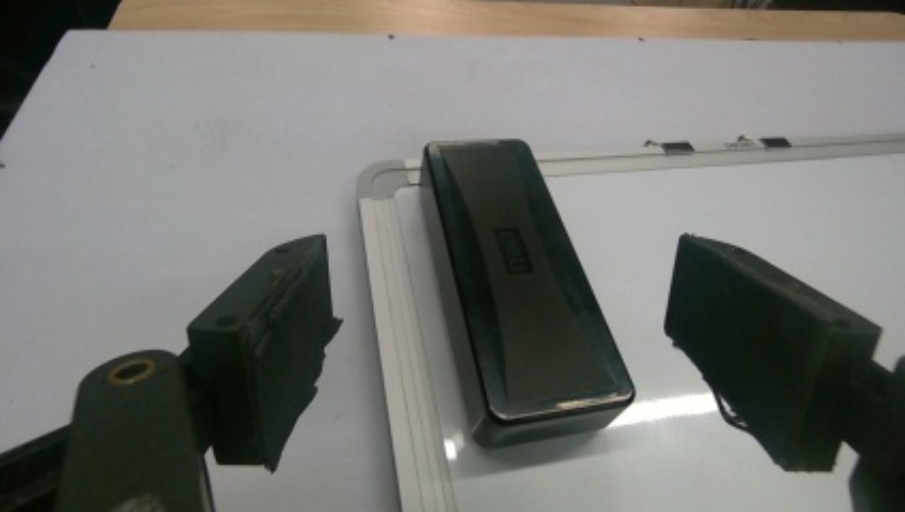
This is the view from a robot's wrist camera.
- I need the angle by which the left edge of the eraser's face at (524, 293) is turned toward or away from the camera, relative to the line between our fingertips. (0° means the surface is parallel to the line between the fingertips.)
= toward by 6°
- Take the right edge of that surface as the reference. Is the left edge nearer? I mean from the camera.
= yes
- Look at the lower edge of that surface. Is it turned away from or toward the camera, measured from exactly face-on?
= toward
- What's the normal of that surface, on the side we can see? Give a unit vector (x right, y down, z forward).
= (0.10, -0.60, -0.80)
